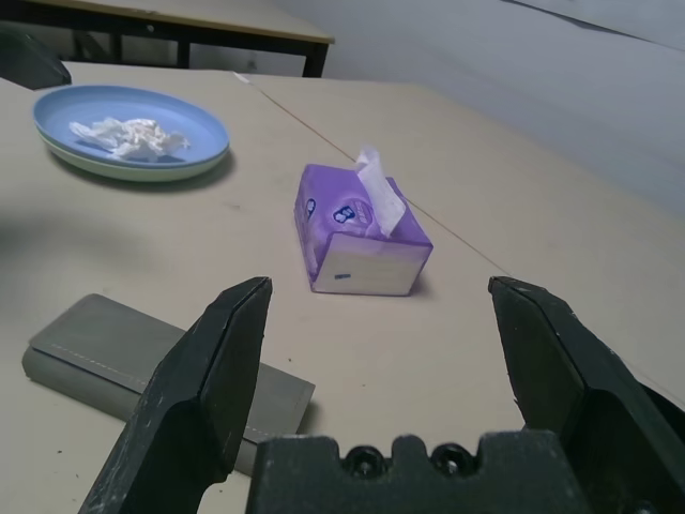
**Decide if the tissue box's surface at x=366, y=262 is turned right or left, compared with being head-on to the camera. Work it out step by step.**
Normal (right, down, forward): [0.21, 0.60, -0.77]
Result: right

